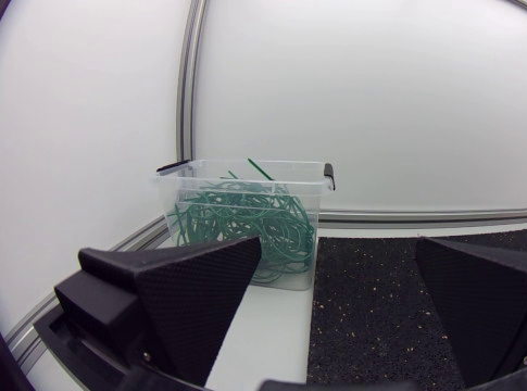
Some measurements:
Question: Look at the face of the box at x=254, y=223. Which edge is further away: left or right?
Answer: the left edge

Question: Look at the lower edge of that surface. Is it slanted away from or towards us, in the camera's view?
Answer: away from us

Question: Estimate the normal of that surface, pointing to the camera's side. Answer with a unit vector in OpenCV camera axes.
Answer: x=-0.27, y=0.40, z=-0.88

